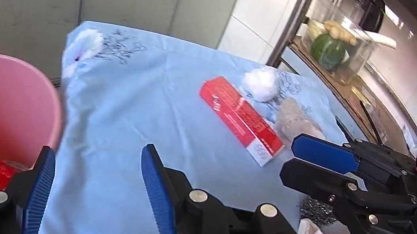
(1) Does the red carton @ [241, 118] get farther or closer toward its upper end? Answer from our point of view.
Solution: Farther
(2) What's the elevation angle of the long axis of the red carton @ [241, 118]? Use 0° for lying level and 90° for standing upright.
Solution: 2 degrees
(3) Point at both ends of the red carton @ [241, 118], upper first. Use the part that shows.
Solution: [206, 81] and [273, 157]
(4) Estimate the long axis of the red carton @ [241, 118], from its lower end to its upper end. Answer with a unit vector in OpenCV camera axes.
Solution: (-0.64, -0.72, 0.25)
